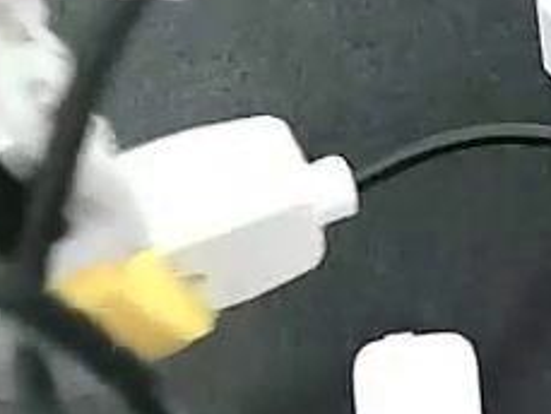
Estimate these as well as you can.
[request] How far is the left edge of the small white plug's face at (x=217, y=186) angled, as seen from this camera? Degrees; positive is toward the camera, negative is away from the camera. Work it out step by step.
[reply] Normal (right, down, forward): (0.06, -0.52, -0.85)
Result: 1
